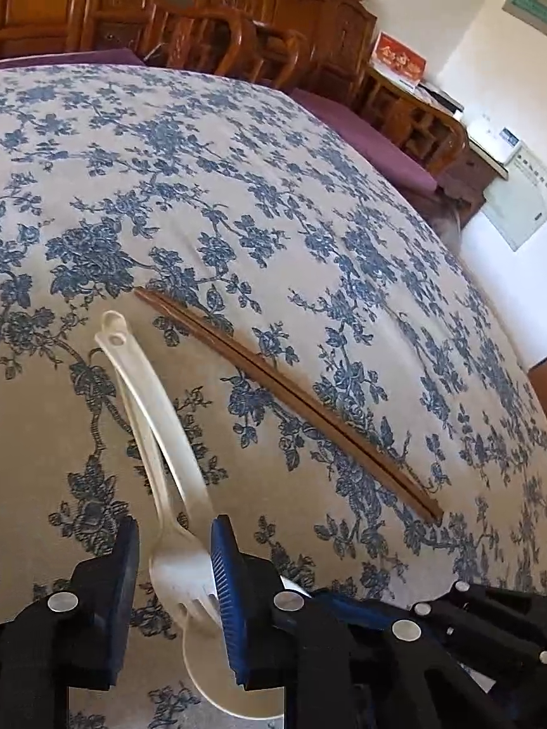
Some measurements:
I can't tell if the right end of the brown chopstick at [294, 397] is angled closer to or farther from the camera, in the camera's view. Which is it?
Farther
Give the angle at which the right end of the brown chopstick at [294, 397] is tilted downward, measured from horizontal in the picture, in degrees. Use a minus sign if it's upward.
37
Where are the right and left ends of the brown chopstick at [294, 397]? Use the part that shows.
[441, 520] and [136, 287]
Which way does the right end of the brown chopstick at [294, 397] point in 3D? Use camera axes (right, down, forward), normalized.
[0.81, 0.59, 0.07]
